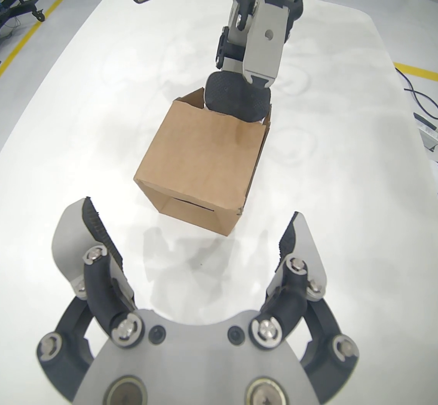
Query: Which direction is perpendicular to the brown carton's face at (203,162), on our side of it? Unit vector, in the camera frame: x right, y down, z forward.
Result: x=0.09, y=-0.36, z=-0.93
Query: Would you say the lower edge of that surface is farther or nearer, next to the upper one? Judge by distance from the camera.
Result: nearer
